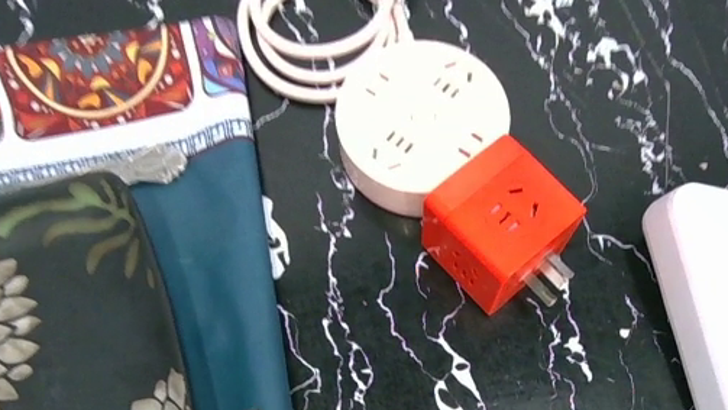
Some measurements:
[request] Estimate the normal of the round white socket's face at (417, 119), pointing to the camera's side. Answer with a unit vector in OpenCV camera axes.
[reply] x=-0.08, y=-0.46, z=-0.88
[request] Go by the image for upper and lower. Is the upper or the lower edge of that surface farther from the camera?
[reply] the upper edge
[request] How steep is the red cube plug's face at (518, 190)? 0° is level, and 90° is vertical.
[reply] 2 degrees
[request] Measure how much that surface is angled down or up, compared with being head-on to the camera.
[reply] up by 30 degrees
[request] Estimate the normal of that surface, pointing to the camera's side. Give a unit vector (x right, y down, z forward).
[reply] x=-0.10, y=-0.48, z=-0.87
